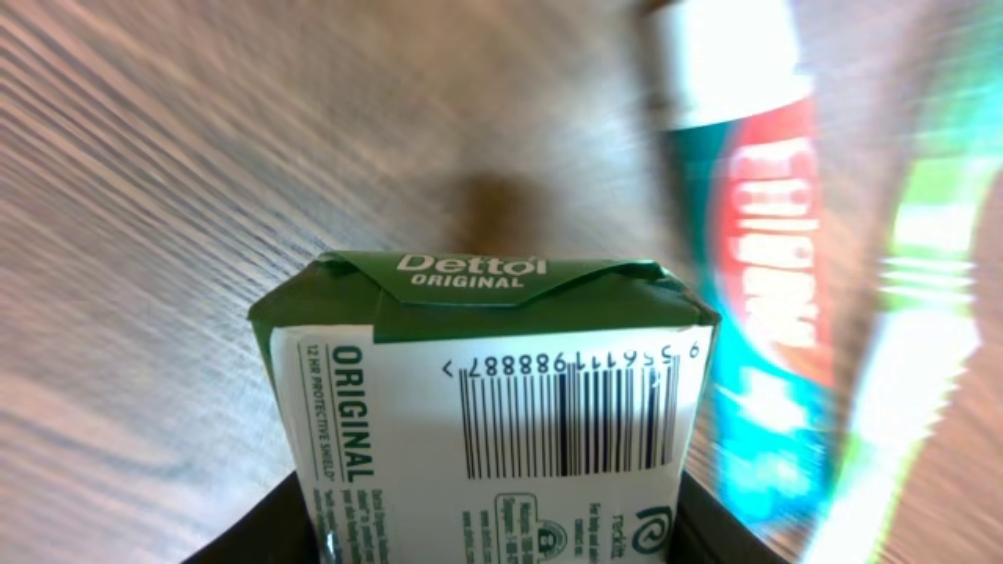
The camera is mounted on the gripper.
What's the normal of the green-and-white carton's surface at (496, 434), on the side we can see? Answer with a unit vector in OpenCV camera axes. [0.02, 0.37, -0.93]
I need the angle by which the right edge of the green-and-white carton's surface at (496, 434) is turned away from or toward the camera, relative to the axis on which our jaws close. 2° away
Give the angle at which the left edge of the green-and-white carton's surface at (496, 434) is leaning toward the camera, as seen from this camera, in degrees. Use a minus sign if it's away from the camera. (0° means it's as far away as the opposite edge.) 1
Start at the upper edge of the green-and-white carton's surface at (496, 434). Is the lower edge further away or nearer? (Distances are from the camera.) further away
